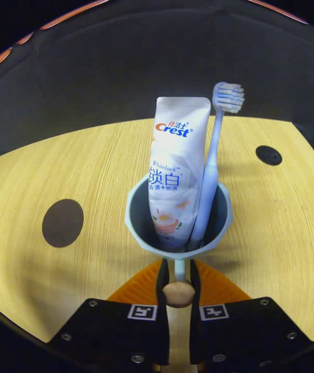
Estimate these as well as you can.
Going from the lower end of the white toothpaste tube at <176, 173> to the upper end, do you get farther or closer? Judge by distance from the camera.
Closer.
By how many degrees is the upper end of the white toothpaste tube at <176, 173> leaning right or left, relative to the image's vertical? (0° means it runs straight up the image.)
4° right.
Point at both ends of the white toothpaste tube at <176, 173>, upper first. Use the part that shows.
<182, 95> and <171, 252>
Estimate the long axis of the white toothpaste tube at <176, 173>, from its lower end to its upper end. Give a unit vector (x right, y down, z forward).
[0.01, -0.91, -0.41]
